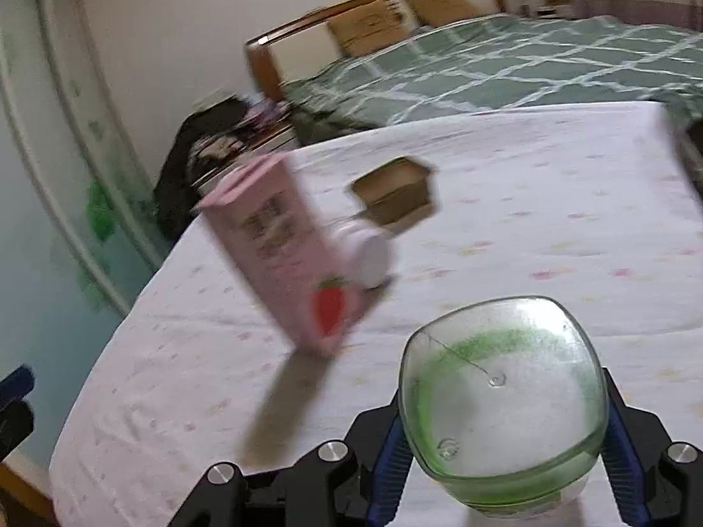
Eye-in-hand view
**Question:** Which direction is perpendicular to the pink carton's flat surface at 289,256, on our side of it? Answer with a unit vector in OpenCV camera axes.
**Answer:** [0.71, 0.11, -0.70]

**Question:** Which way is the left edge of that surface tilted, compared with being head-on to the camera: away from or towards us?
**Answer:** Towards

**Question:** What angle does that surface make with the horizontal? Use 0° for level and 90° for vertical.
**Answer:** 89°

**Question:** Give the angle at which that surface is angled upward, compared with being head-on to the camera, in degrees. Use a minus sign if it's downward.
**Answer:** -6

